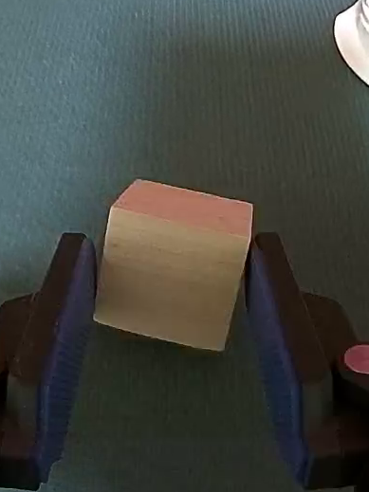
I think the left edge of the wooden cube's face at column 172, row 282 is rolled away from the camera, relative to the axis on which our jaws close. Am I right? yes
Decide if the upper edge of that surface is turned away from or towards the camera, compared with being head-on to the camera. towards the camera
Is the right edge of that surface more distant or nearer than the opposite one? nearer
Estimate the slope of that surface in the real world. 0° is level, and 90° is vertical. 57 degrees
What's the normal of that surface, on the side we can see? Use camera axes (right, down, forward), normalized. x=-0.15, y=0.46, z=-0.87
